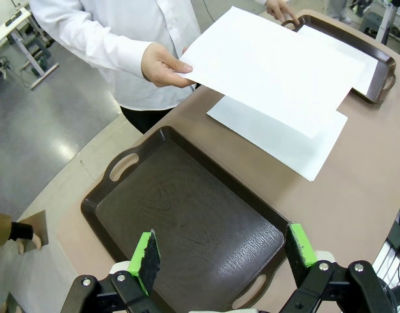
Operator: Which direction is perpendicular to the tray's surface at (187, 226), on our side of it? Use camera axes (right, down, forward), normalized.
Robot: (-0.14, -0.46, -0.88)
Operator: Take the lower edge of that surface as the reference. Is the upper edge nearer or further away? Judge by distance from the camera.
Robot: Further away.
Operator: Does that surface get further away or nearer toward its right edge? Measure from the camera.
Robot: Nearer.
